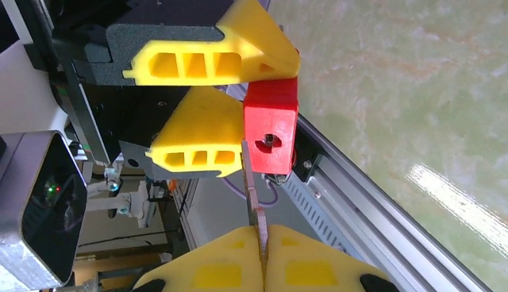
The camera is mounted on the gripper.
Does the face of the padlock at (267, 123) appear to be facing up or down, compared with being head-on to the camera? down
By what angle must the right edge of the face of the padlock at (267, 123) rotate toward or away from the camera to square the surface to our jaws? turn it 9 deg away from the camera
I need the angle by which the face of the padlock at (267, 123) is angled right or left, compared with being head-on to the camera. 9 deg left
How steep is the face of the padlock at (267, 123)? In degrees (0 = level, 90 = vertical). 61 deg
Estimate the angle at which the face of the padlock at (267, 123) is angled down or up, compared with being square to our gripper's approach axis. 13 deg down
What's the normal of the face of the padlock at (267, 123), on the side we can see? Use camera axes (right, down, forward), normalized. (-0.16, 0.68, -0.72)
